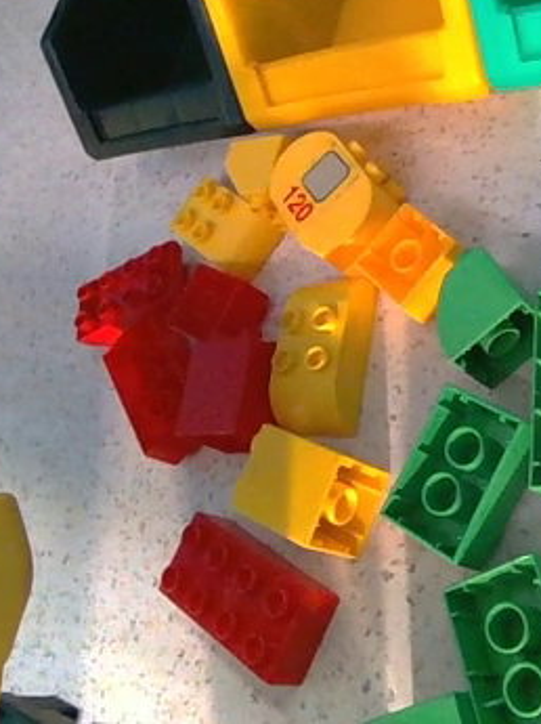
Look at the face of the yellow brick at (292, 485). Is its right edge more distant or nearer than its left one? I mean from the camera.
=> Nearer.
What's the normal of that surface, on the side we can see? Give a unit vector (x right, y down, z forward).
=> [-0.61, -0.31, -0.73]
